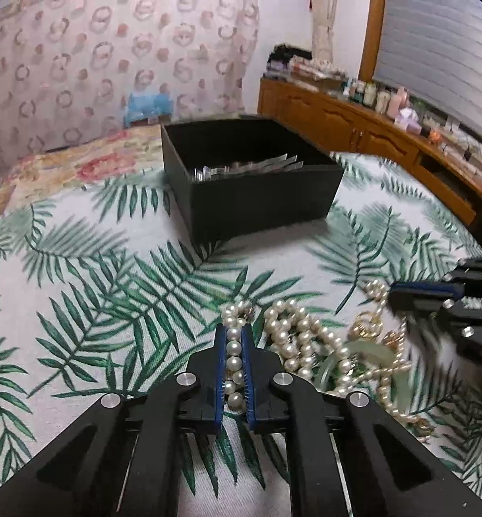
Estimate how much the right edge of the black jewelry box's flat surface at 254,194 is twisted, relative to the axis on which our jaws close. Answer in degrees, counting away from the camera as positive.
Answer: 22
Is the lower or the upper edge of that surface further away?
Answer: lower
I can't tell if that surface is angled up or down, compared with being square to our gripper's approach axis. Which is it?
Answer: down
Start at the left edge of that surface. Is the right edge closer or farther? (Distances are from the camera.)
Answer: farther
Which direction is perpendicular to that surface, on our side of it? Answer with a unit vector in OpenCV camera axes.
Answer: x=0.39, y=0.73, z=-0.57
